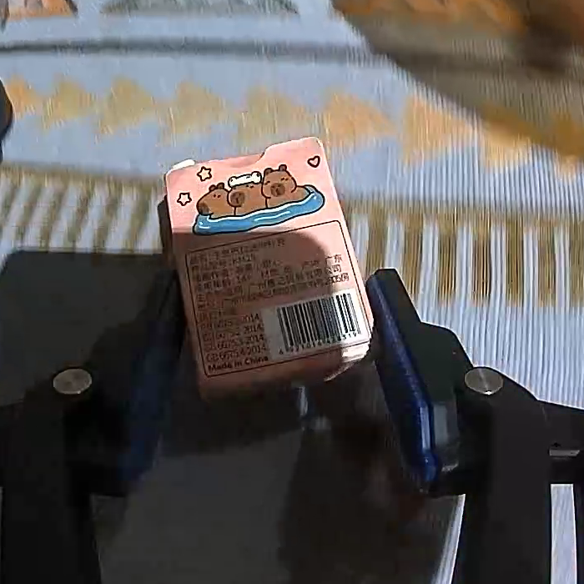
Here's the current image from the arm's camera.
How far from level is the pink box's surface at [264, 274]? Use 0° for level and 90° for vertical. 3°
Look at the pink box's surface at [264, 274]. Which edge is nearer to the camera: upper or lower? the lower edge
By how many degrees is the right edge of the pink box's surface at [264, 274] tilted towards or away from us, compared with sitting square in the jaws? towards us by 5°
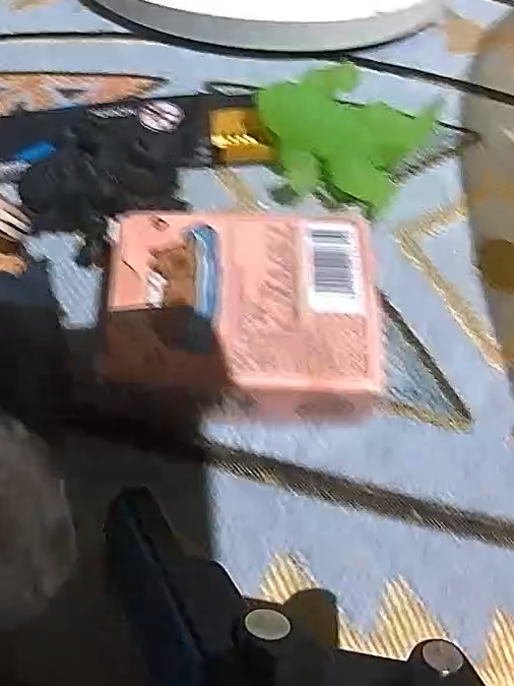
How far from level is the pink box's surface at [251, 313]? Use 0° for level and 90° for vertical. 1°
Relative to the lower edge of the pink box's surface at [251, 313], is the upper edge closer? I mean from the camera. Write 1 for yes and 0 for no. 0
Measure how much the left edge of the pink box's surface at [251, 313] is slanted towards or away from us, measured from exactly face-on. towards us by 3°
